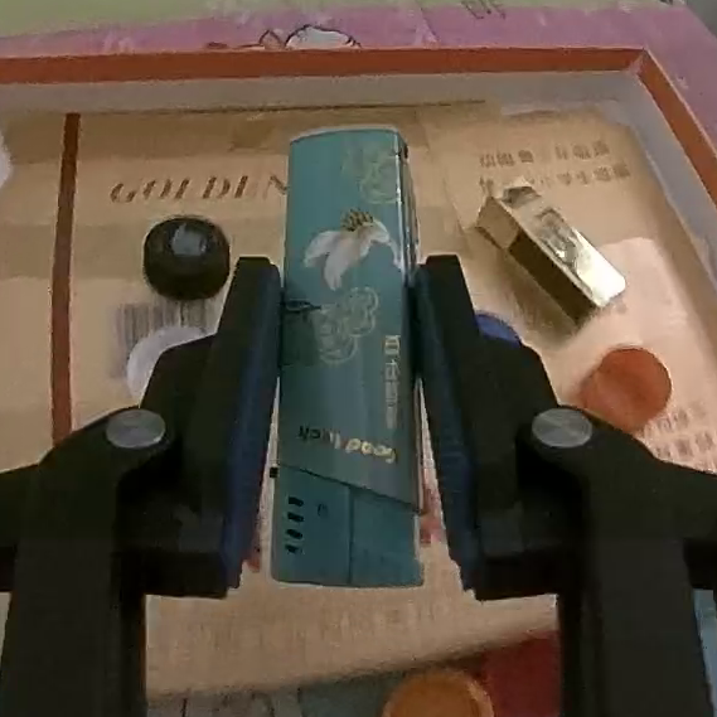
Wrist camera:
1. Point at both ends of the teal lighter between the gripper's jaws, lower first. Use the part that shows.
<344, 586> and <343, 127>
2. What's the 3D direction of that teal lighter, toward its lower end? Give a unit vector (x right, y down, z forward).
x=0.01, y=0.97, z=-0.26
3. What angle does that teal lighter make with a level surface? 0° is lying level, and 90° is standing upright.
13 degrees.
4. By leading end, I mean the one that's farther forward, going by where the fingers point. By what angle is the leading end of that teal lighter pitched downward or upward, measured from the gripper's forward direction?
39 degrees upward.
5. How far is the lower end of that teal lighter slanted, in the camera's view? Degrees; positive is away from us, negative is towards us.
-16
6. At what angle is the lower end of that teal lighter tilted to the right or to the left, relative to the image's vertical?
0 degrees.
